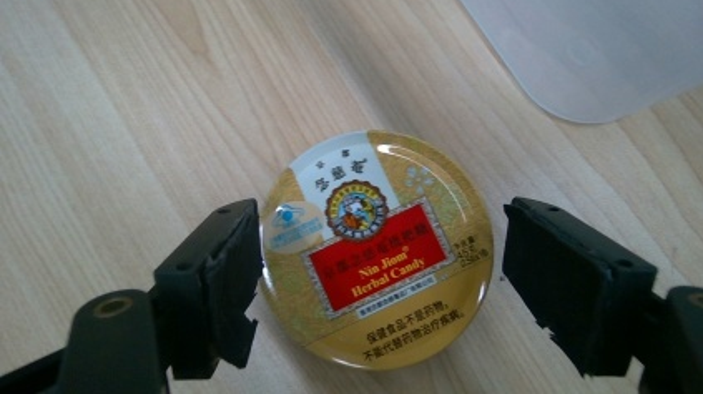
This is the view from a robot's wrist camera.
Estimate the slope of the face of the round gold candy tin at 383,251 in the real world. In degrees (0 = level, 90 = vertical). 1°
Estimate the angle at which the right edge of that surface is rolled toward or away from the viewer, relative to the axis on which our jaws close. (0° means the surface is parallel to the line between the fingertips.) 2° toward
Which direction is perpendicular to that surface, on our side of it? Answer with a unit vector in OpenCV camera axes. x=-0.02, y=-0.10, z=-0.99
